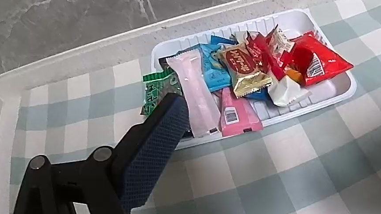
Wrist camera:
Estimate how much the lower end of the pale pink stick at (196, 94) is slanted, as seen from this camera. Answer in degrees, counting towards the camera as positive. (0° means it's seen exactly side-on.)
-13
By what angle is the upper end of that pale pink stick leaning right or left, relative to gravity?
10 degrees right.
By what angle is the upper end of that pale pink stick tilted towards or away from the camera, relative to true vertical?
37 degrees away from the camera.
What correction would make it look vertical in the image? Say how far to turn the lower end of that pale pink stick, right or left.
Turn it 18 degrees left.
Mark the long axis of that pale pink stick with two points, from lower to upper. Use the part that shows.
(211, 135) and (183, 51)
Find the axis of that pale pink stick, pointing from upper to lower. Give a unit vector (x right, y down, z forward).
[0.30, 0.92, 0.26]
